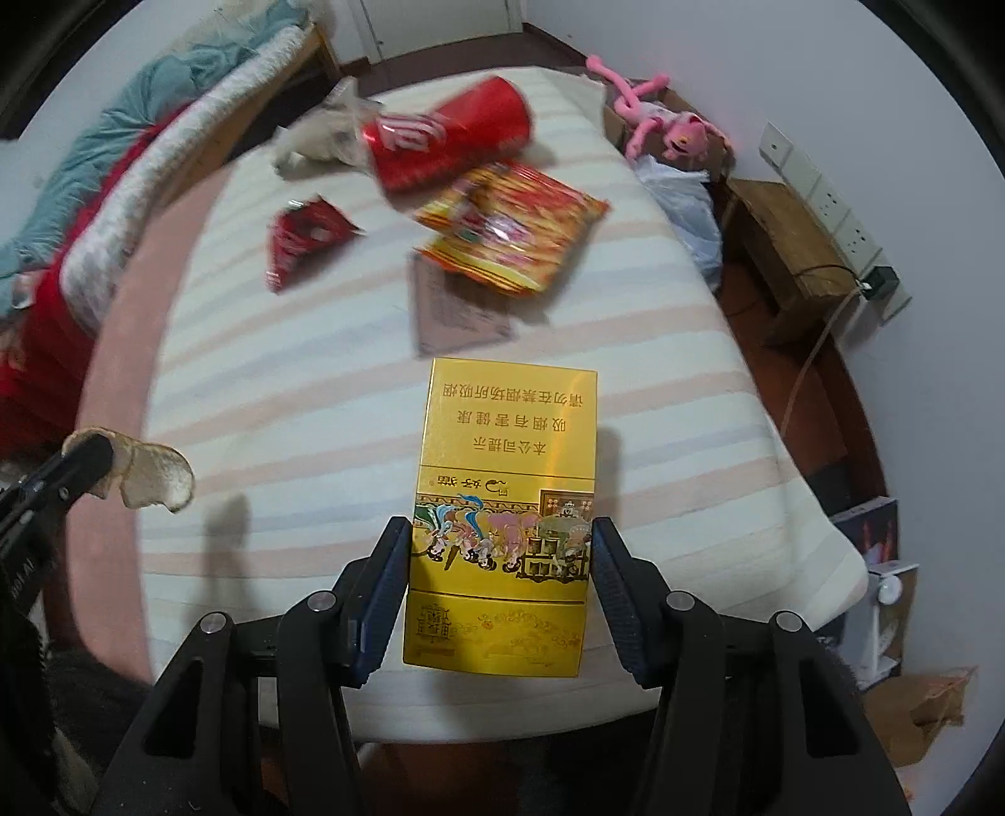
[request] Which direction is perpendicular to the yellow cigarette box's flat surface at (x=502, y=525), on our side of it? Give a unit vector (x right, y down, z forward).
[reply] (-0.01, -0.24, -0.97)
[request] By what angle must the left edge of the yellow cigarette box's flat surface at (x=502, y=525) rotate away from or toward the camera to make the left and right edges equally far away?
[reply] 0 degrees.
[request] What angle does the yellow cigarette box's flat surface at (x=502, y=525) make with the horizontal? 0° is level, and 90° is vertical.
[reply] 9 degrees.
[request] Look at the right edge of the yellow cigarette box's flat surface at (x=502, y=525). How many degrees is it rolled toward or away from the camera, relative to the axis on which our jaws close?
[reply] Toward by 1 degree.
